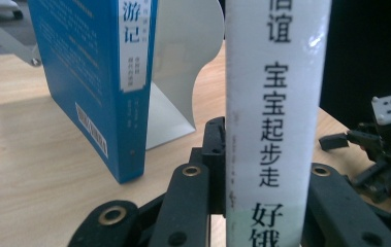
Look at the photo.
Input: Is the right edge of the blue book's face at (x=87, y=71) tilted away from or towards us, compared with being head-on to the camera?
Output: Towards us.
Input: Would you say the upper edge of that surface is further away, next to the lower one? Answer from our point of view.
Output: No.
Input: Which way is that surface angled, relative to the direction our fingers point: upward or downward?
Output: Downward.
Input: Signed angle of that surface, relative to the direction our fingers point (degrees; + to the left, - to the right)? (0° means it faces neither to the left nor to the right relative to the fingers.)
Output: 41
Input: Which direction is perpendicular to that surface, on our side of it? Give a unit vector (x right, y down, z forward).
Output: (-0.72, 0.35, -0.60)
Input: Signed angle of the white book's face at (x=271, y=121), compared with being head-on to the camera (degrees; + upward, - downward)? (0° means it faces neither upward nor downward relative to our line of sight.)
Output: -19
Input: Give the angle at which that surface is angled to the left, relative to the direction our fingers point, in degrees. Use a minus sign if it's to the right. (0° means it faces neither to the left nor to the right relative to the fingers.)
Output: 4
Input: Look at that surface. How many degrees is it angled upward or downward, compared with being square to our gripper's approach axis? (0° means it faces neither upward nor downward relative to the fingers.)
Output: 2° downward.
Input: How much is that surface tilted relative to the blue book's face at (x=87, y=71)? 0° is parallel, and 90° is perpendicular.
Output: 38°.
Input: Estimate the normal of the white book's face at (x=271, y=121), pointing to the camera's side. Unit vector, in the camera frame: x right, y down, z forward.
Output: (-0.17, 0.33, -0.93)
